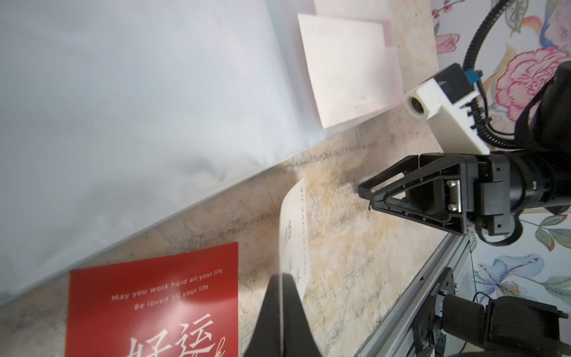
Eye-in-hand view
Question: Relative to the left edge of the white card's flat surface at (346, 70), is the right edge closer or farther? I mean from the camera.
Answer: farther

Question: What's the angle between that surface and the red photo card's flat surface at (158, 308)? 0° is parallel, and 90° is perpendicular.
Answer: 3 degrees

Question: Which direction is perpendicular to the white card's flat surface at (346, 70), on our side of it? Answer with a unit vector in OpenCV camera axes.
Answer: [0.60, 0.02, -0.80]

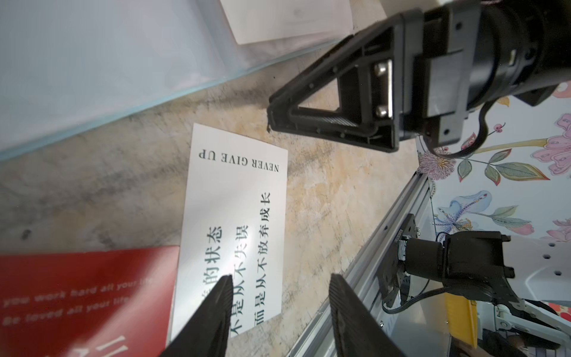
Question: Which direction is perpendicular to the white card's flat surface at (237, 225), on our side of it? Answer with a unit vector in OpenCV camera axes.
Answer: [0.69, -0.04, -0.72]

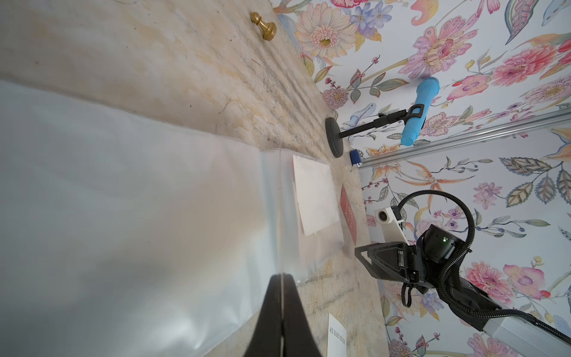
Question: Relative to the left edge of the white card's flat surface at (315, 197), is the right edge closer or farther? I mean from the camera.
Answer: farther

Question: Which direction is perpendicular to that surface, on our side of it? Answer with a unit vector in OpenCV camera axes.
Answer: [0.85, -0.18, -0.49]

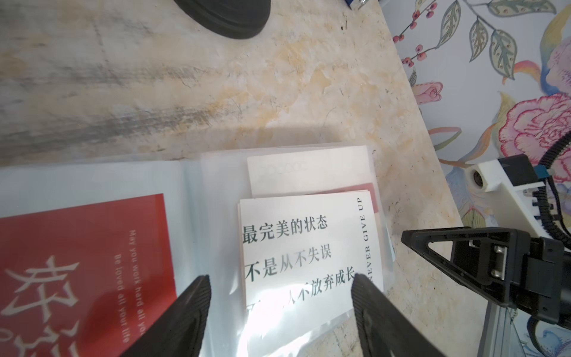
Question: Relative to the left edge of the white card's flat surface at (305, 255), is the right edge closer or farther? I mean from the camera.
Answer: farther

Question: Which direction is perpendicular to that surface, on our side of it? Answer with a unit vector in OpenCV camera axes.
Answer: [0.53, -0.17, -0.83]

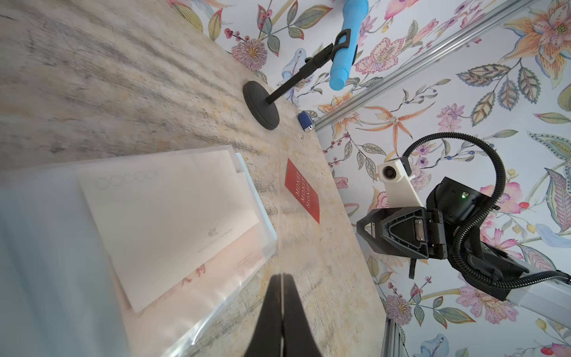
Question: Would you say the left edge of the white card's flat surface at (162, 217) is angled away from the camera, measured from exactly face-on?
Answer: no

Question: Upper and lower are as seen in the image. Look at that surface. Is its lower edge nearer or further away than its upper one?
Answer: nearer

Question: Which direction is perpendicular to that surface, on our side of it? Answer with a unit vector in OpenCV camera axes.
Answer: [0.79, -0.39, -0.48]

